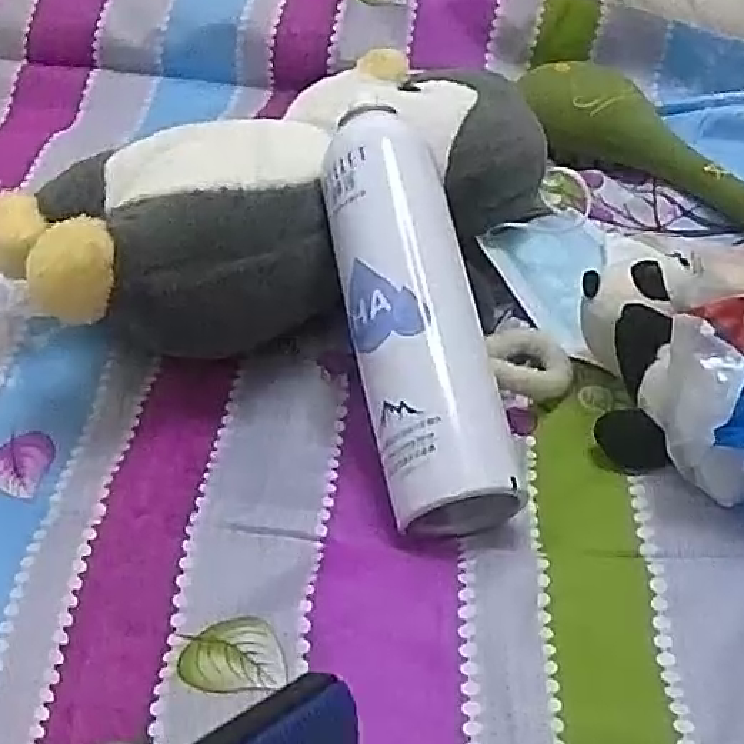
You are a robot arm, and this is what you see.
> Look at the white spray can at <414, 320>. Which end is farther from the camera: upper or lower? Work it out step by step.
Ends: lower <469, 534>; upper <367, 106>
Axis, upper to lower (right, down, forward): [0.20, 0.87, -0.45]
Result: the upper end
